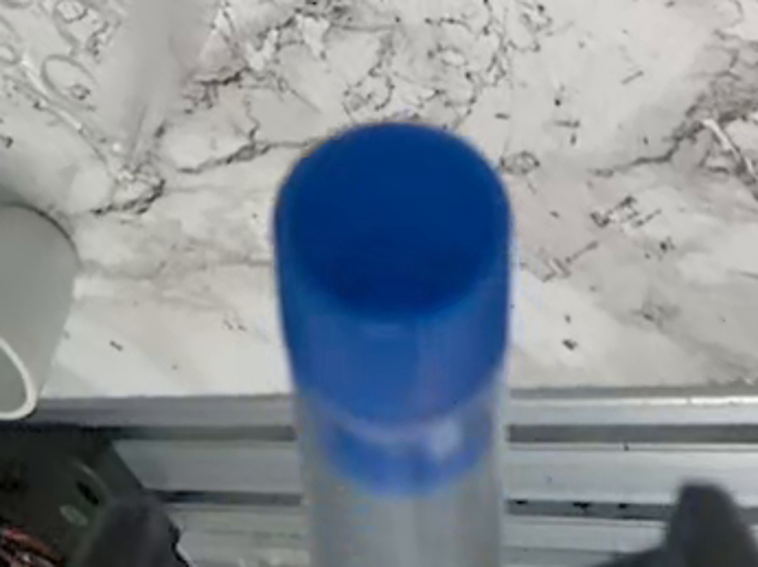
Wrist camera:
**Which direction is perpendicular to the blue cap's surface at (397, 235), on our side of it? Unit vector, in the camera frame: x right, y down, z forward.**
[-0.06, -0.30, -0.95]

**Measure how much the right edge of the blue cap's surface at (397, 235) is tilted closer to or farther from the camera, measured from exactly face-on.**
closer by 3 degrees

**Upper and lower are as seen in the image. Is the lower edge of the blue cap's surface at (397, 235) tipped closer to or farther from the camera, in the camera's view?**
closer

